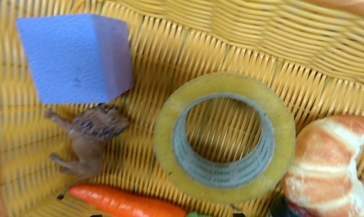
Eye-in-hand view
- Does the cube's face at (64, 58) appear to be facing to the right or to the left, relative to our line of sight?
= Left
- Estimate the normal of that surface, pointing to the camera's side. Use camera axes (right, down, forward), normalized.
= [-0.08, 0.23, -0.97]
